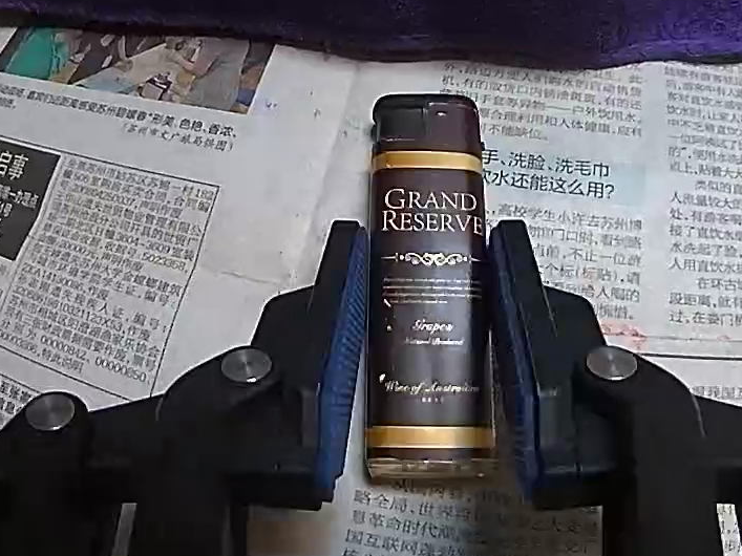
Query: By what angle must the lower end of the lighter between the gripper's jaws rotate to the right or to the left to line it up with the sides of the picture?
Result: turn it left by 1 deg
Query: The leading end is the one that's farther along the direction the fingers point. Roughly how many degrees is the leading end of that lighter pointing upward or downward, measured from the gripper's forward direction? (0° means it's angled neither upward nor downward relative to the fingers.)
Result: up by 41 deg
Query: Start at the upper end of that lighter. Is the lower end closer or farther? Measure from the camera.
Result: closer
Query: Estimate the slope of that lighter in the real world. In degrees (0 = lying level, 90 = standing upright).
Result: 3 deg
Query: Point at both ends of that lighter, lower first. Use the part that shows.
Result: <431, 483> and <424, 93>
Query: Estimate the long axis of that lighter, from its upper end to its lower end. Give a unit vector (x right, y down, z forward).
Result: (-0.02, 0.96, -0.29)
